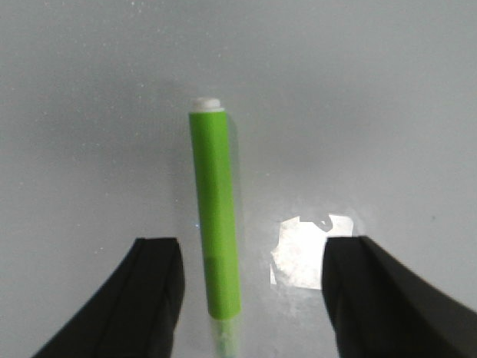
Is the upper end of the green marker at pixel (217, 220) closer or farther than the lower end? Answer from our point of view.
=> closer
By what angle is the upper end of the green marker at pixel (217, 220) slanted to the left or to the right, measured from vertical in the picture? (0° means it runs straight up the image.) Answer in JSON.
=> {"direction": "left", "degrees": 5}
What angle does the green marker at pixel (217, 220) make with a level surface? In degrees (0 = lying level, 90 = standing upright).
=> 2 degrees
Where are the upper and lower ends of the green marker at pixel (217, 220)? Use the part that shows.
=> (206, 97) and (229, 357)
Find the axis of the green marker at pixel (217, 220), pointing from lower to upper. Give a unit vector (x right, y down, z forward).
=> x=-0.08, y=-0.97, z=-0.22
